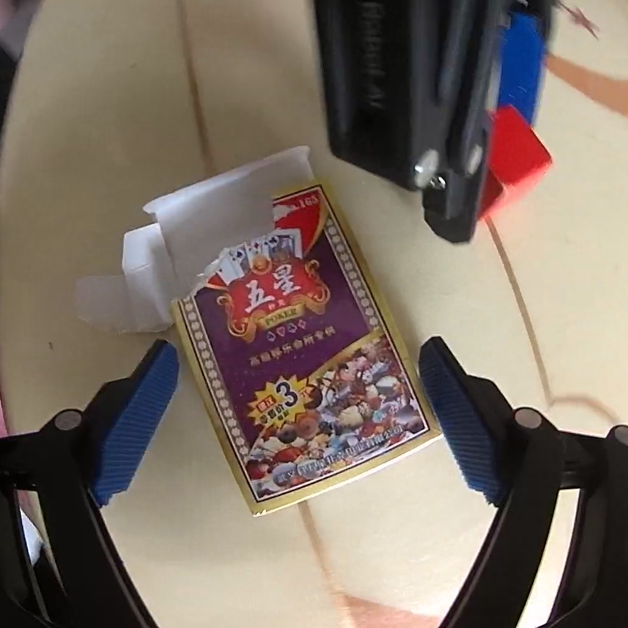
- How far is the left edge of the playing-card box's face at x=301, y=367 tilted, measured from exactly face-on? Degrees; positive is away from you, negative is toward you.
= 2
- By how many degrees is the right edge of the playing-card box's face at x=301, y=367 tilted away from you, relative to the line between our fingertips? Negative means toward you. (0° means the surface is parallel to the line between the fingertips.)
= -3
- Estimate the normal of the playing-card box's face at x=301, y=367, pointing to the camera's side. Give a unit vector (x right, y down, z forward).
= [0.00, -0.11, -0.99]
